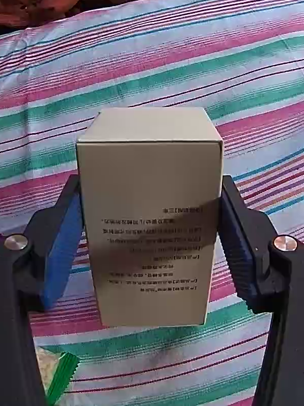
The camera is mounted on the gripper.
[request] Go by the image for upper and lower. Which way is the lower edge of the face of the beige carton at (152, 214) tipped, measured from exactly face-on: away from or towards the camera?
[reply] away
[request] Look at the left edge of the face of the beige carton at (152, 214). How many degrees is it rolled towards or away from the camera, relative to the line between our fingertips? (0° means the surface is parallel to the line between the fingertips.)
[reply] 0 deg
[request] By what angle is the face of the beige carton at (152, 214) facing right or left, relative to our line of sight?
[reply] 1 deg right
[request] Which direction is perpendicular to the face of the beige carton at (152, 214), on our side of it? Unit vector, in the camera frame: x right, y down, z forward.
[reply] [0.01, 0.44, -0.90]
